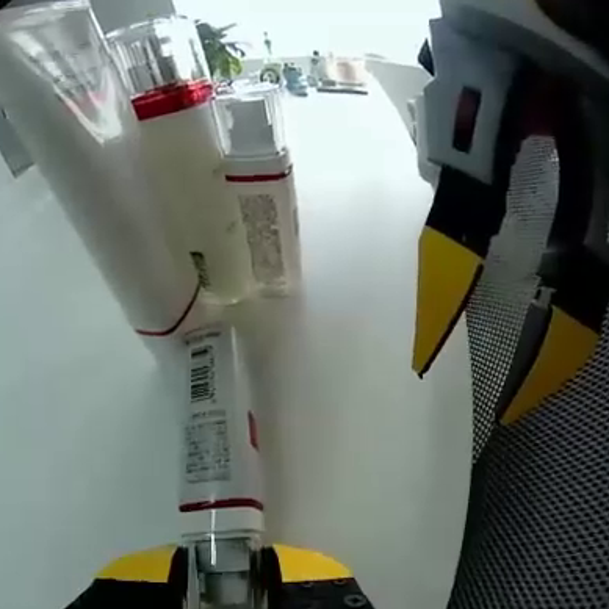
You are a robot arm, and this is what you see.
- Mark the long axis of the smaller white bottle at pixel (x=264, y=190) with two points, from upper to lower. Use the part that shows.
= (x=242, y=89) and (x=280, y=294)
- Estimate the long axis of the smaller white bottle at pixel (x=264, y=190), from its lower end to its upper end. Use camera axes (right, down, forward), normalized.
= x=-0.03, y=-0.76, z=-0.65
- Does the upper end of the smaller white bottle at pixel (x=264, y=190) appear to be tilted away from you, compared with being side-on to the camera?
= no
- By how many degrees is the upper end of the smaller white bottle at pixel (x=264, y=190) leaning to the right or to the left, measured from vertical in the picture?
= left by 10°
